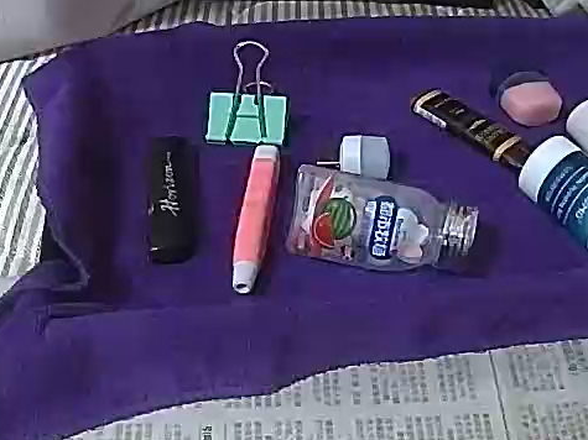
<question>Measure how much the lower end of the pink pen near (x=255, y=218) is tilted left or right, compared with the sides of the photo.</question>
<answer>11° left</answer>
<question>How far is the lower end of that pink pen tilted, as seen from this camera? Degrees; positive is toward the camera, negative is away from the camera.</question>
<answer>41</answer>
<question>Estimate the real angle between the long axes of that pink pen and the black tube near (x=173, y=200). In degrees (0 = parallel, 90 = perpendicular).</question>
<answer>12°</answer>
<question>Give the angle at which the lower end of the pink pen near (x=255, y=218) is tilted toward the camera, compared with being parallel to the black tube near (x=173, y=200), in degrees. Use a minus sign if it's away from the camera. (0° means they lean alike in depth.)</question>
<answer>-3</answer>
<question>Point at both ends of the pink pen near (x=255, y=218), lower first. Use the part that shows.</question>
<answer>(x=242, y=292) and (x=269, y=145)</answer>
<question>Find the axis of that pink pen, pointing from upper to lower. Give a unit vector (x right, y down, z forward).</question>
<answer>x=-0.10, y=0.74, z=-0.66</answer>
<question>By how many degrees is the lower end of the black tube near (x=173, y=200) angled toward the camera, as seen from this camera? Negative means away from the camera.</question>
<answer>46</answer>
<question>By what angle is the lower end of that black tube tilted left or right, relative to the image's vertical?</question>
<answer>1° left</answer>
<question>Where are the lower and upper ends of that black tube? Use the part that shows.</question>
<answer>(x=173, y=263) and (x=175, y=137)</answer>
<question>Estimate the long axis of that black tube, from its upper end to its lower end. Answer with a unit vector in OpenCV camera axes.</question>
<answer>x=0.10, y=0.71, z=-0.69</answer>
